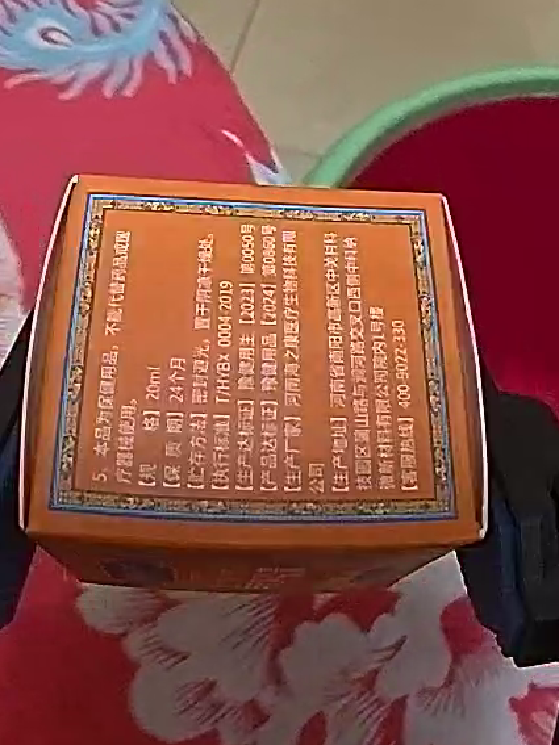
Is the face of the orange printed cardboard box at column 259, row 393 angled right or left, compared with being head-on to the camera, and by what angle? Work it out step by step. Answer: Normal (right, down, forward): x=0.12, y=-0.34, z=-0.93
Result: 6° right
